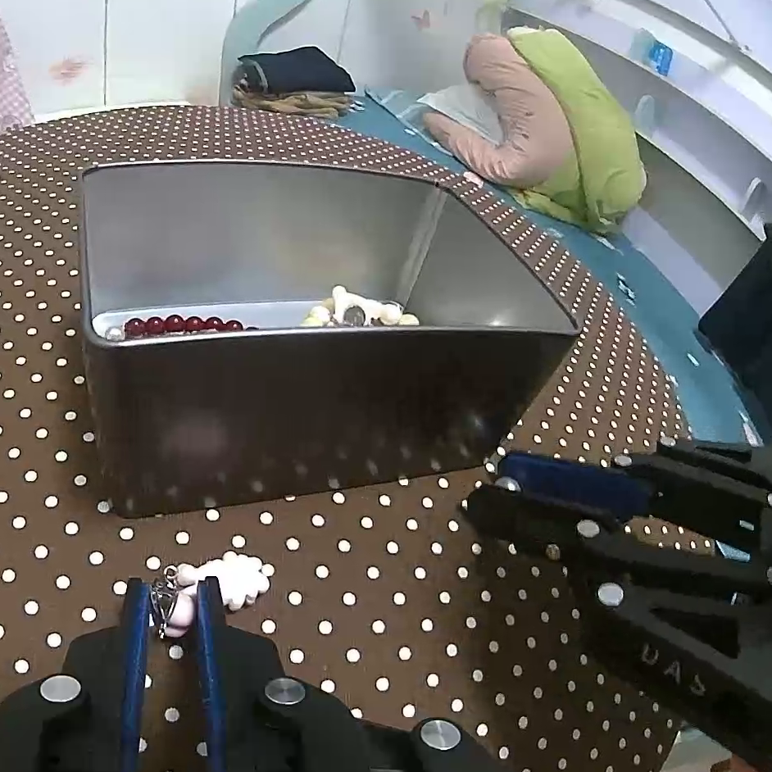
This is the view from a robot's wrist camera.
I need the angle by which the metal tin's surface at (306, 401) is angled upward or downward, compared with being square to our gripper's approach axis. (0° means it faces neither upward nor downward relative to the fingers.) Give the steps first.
Normal (right, down, forward): x=0.41, y=0.72, z=-0.56
Fingers: x=-0.40, y=-0.11, z=0.91
Result: Down by 40 deg
